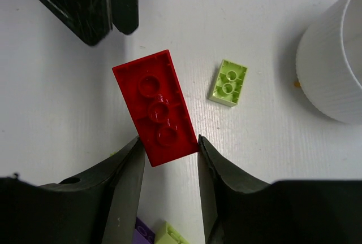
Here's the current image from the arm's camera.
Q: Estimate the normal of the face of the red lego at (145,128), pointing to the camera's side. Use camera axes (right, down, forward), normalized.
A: x=0.10, y=0.28, z=-0.96
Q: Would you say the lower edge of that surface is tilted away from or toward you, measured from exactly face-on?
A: away from me
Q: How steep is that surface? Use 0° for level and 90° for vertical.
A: 20°
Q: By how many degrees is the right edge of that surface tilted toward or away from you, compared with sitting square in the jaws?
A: 6° away from me
